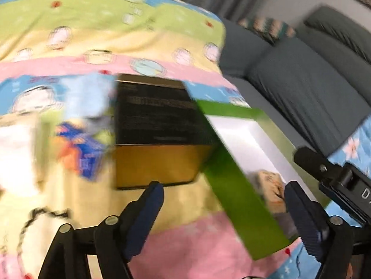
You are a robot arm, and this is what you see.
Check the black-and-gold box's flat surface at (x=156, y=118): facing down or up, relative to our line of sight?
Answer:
up
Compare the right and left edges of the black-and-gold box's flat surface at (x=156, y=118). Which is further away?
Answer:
the right edge
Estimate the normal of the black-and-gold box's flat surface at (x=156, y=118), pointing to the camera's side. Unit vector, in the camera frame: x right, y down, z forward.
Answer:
(0.30, -0.66, -0.68)
